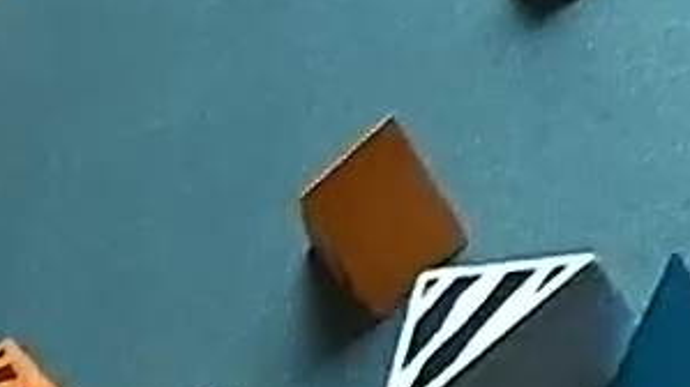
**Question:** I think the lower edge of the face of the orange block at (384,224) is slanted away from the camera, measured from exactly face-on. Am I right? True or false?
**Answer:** True

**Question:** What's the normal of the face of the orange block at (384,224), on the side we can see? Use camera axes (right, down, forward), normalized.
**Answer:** (0.39, 0.44, -0.81)

